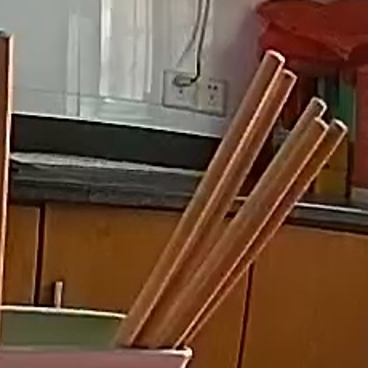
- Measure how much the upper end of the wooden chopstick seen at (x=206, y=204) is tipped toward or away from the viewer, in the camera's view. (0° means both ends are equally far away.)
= toward the viewer by 7 degrees
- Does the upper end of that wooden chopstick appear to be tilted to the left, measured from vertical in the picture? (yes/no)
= no
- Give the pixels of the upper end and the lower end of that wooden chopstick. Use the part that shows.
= (x=285, y=59) and (x=121, y=347)
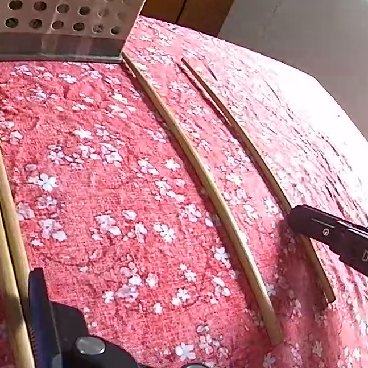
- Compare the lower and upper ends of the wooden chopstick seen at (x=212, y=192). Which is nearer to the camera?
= the lower end
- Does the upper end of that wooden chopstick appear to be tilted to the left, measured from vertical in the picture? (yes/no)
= yes
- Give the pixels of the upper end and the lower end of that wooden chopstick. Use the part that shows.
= (x=121, y=53) and (x=278, y=343)
